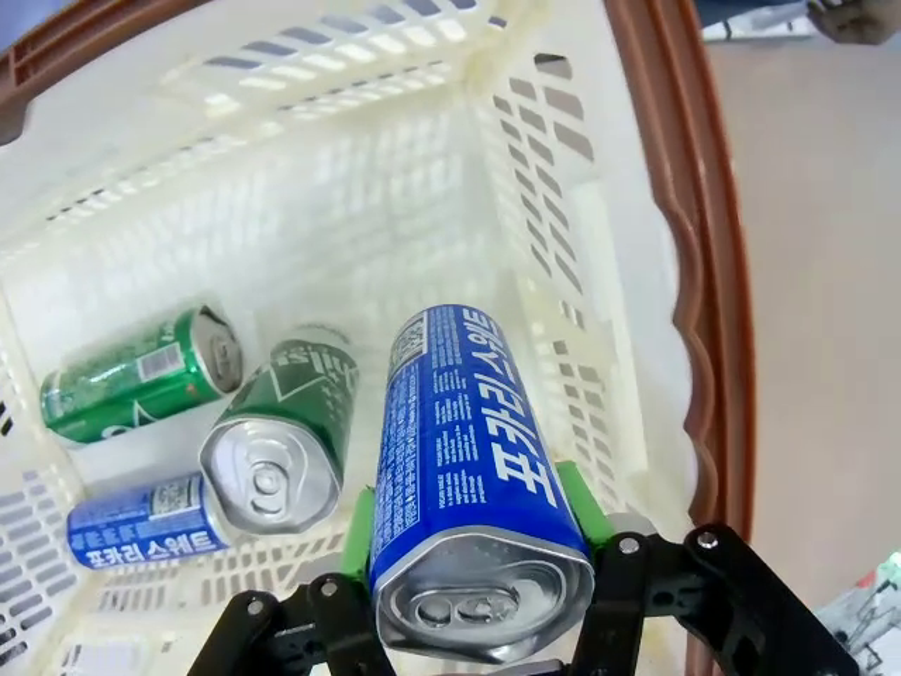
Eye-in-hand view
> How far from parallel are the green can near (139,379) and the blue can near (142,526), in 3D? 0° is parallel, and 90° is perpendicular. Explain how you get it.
Ends: right (237,341); left (44,421)
Axis, left to right (right, down, forward): (0.95, -0.31, 0.01)
Other ends: right (218,510); left (67,540)
Other axis, left to right: (0.96, -0.27, 0.01)
Result: 2 deg
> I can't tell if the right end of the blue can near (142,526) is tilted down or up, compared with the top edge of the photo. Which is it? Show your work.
Ends: right (218,510); left (67,540)
Result: up
